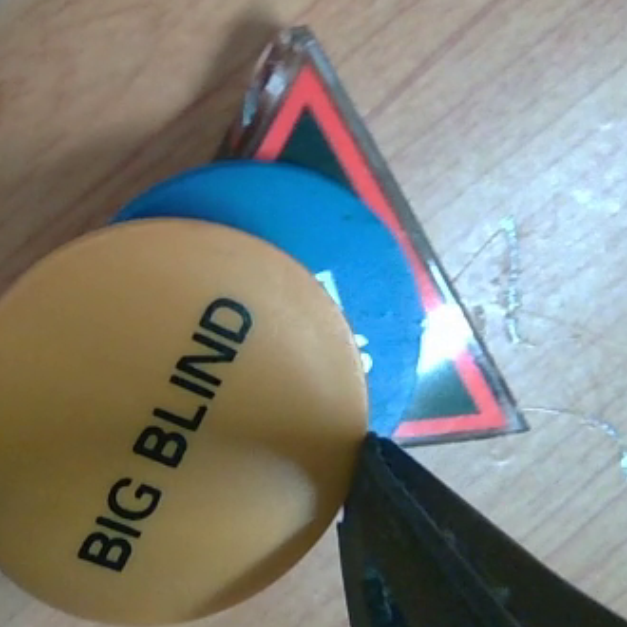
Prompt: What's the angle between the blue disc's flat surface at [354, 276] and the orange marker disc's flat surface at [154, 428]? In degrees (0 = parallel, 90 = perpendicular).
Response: 2°

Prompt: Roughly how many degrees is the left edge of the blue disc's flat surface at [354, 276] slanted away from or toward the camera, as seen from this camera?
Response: toward the camera by 23°

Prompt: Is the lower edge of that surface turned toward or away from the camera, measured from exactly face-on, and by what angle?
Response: away from the camera by 12°

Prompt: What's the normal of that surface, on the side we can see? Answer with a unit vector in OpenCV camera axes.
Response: x=0.34, y=0.23, z=-0.91

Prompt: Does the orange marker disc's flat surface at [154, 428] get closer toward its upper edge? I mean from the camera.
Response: yep

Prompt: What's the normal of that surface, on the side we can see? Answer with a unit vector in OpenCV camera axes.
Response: x=0.31, y=0.26, z=-0.91

